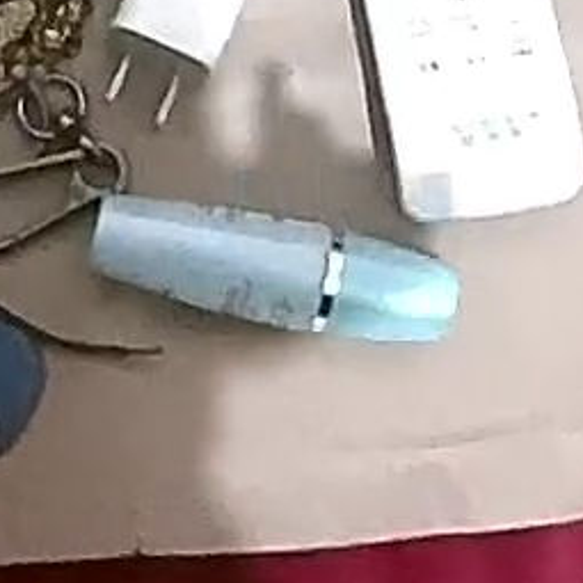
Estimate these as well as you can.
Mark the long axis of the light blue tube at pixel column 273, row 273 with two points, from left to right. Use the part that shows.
column 89, row 234 and column 458, row 307
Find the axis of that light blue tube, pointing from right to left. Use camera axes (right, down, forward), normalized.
x=-0.97, y=-0.20, z=-0.10
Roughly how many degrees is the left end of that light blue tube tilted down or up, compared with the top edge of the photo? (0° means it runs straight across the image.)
11° up
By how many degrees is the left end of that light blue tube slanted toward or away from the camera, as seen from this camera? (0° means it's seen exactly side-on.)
5° toward
